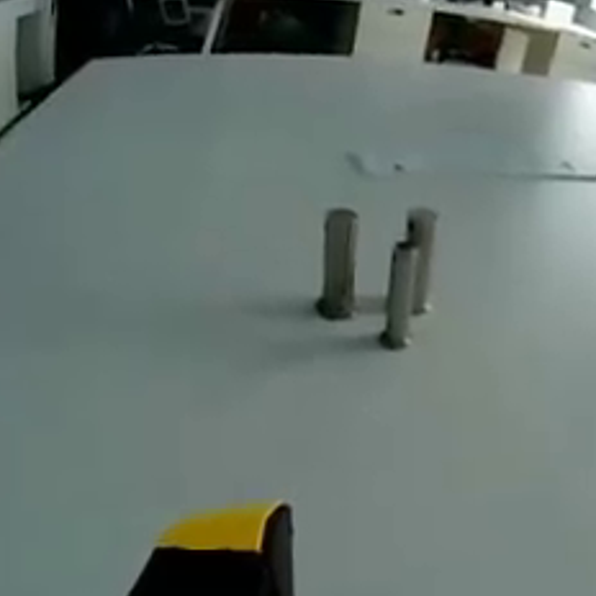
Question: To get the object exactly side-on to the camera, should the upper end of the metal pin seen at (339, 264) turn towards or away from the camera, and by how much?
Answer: turn it away from the camera by 30 degrees

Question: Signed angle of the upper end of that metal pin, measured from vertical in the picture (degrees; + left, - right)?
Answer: -2

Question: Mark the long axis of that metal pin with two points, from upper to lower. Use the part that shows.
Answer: (341, 208) and (337, 320)

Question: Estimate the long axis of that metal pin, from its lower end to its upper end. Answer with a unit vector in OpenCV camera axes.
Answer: x=-0.02, y=-0.84, z=-0.54

